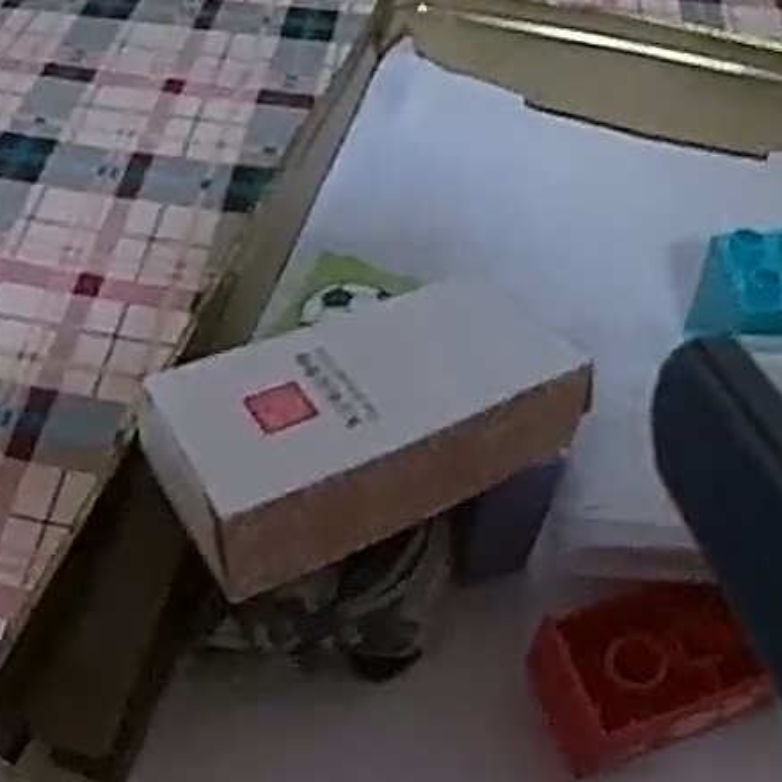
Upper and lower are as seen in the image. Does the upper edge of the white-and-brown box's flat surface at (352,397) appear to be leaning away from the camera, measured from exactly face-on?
Yes.
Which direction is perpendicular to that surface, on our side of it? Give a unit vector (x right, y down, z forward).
x=0.09, y=-0.68, z=-0.73
